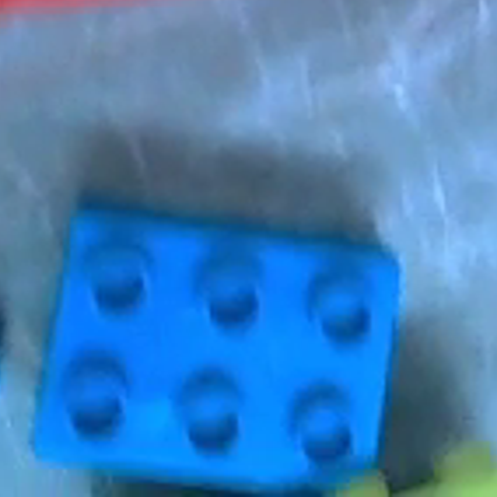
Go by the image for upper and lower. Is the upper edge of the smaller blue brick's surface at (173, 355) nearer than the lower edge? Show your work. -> Normal (right, down, forward): (0.08, 0.20, -0.98)
Result: yes
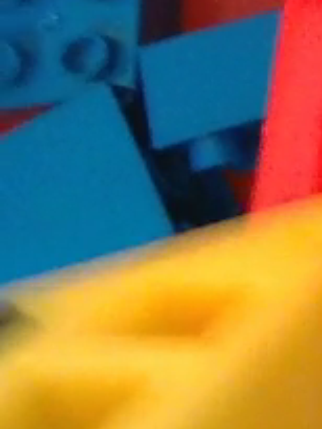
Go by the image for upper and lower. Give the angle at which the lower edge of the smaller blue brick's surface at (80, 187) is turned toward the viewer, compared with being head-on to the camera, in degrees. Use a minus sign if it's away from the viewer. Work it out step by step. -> Normal (right, down, forward): (-0.43, -0.04, -0.90)
Result: 5
